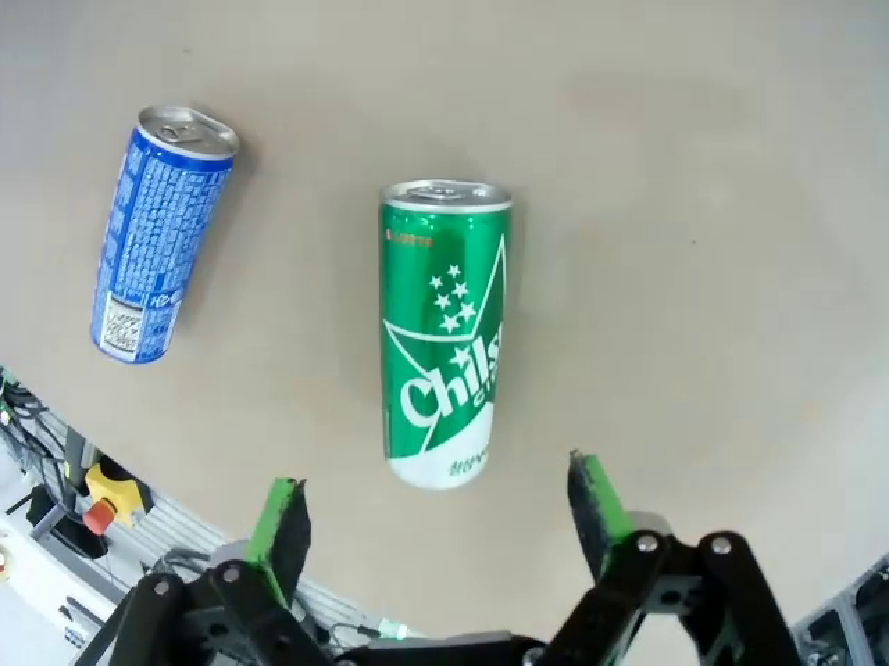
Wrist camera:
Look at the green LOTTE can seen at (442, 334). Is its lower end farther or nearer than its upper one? Farther.
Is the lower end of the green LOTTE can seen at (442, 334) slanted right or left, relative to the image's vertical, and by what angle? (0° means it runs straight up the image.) 0°.
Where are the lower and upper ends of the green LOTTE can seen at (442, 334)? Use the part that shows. (440, 489) and (443, 179)
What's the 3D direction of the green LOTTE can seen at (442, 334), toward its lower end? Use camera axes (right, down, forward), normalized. [-0.01, 0.90, 0.44]
